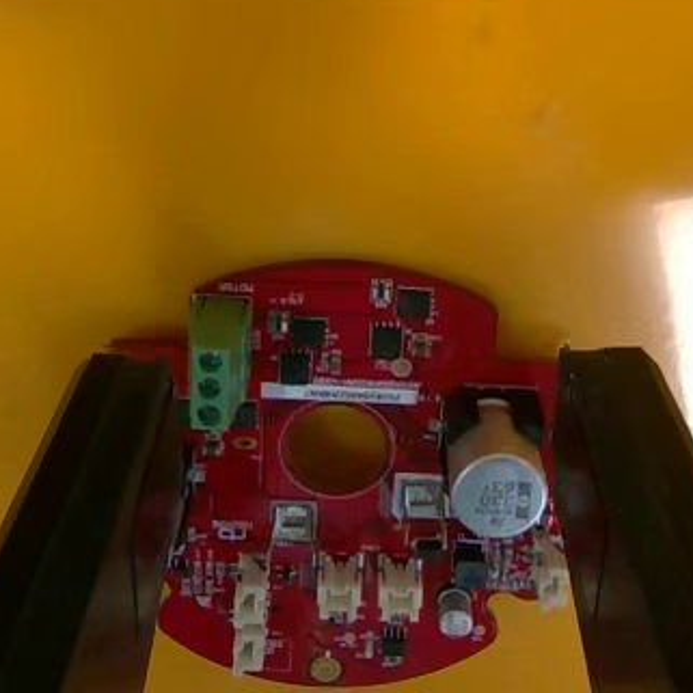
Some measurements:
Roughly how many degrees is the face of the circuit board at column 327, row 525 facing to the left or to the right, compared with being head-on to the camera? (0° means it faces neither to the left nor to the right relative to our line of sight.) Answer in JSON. {"direction": "left", "degrees": 3}
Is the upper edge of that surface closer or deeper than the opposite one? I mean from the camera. Closer.
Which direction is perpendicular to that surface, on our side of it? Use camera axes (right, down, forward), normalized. x=-0.03, y=0.55, z=-0.83
